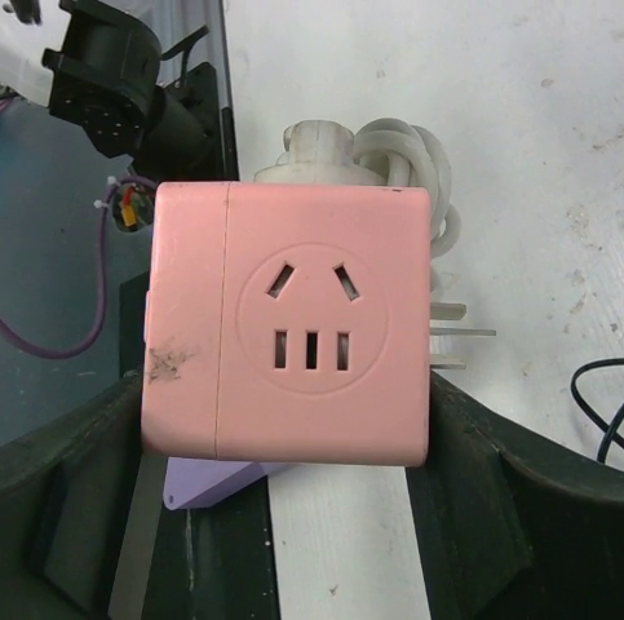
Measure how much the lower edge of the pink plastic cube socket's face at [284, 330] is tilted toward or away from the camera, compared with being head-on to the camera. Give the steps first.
Normal (right, down, forward): [0.02, -0.13, -0.99]
Result: toward the camera by 5°
